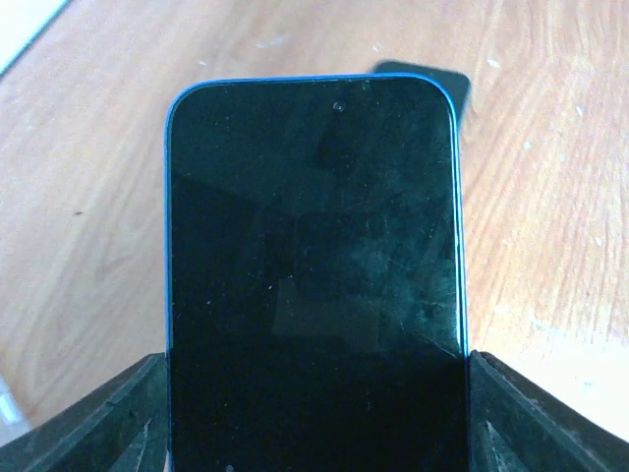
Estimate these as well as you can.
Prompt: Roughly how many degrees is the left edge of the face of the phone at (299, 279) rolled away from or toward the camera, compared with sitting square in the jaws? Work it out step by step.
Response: Normal (right, down, forward): (-0.02, -0.04, -1.00)
Line between the fingertips: (1.00, -0.01, -0.01)
Result: 1° away

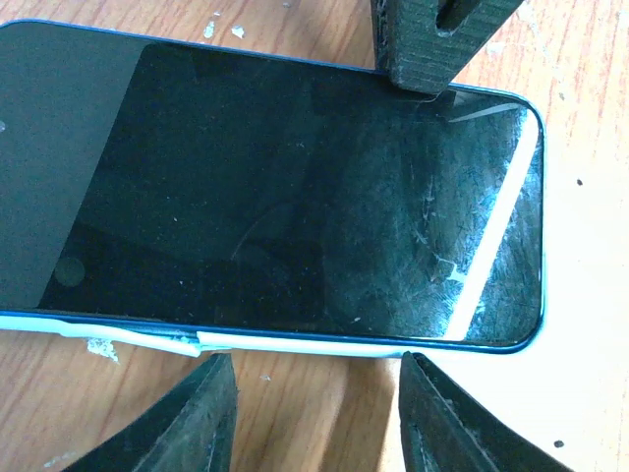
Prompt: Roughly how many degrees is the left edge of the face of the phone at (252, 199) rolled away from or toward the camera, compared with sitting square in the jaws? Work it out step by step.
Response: Normal (right, down, forward): (0.12, -0.19, -0.97)
Line between the fingertips: (1.00, -0.01, -0.01)
Result: 8° toward

